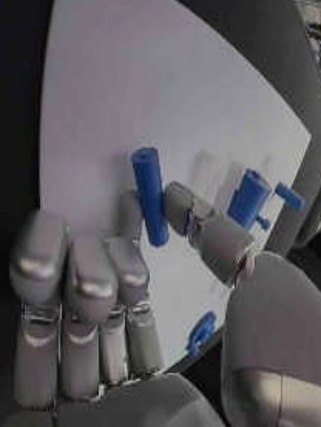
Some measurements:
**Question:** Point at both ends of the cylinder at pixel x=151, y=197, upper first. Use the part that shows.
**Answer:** x=142, y=148 and x=160, y=247

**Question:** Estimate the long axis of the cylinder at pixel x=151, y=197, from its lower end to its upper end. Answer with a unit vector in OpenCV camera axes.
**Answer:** x=-0.14, y=-0.72, z=-0.68

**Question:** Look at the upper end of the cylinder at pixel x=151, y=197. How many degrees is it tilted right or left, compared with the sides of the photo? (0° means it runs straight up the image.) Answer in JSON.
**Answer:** {"direction": "left", "degrees": 10}

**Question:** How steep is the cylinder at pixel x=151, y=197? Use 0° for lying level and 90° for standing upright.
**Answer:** 0°

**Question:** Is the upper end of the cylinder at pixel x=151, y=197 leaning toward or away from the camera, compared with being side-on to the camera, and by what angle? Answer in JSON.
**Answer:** {"direction": "toward", "degrees": 41}

